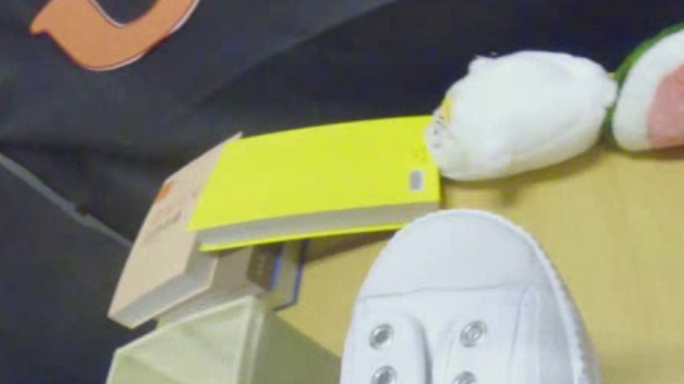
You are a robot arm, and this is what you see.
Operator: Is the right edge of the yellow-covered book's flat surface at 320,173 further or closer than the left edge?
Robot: closer
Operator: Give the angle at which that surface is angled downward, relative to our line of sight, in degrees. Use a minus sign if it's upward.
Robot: -50
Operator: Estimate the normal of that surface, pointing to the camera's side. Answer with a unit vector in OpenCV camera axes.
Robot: x=-0.19, y=-0.72, z=-0.67
